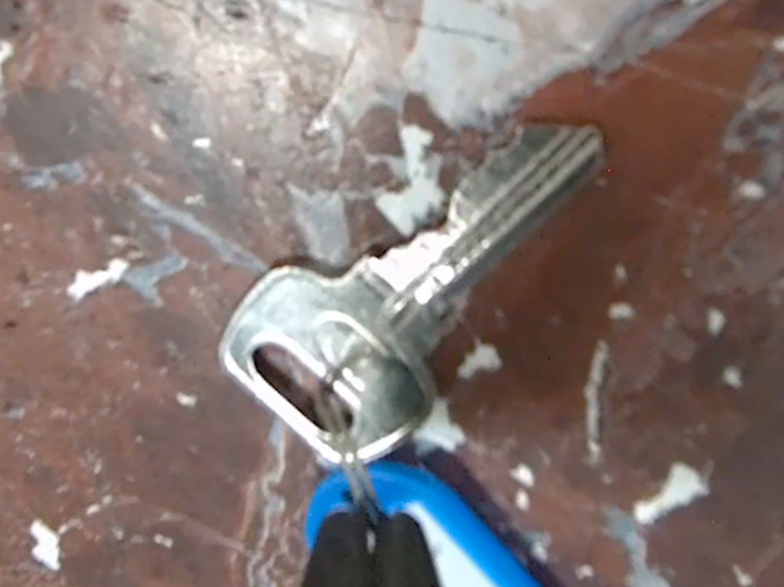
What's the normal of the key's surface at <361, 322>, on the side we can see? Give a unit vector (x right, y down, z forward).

(-0.24, 0.54, -0.81)

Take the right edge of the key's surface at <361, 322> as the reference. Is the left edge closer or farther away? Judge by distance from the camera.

Farther away.

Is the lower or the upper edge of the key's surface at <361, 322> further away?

Lower.

